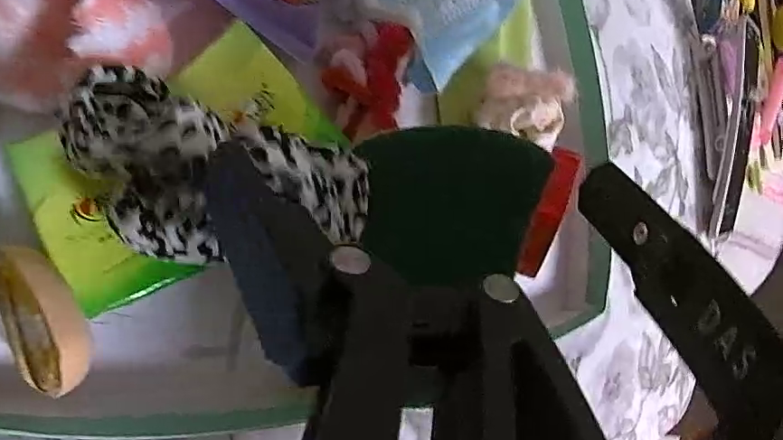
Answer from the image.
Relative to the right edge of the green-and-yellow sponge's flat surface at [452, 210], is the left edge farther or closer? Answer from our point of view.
Closer.
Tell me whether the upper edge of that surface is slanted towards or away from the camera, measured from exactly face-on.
Towards.
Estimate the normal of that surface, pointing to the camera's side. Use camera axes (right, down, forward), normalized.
[0.19, 0.15, -0.97]
